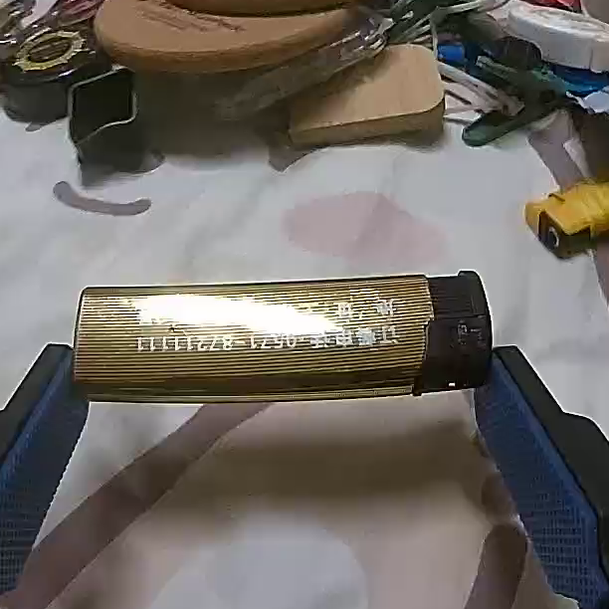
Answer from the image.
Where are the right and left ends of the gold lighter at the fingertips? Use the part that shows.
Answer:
(490, 329) and (72, 344)
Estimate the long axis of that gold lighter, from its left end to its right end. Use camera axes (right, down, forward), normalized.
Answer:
[1.00, -0.04, 0.02]
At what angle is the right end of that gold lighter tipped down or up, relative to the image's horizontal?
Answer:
2° up
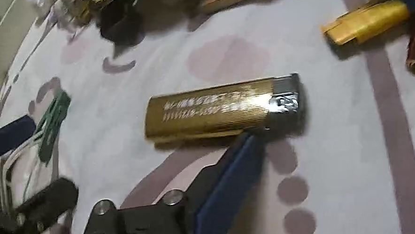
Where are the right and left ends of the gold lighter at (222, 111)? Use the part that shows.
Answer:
(303, 98) and (143, 123)
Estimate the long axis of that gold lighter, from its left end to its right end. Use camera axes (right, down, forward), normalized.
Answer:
[0.88, -0.15, -0.44]
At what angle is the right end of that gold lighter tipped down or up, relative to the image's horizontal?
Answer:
9° up
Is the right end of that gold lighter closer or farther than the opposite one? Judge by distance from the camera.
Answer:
closer
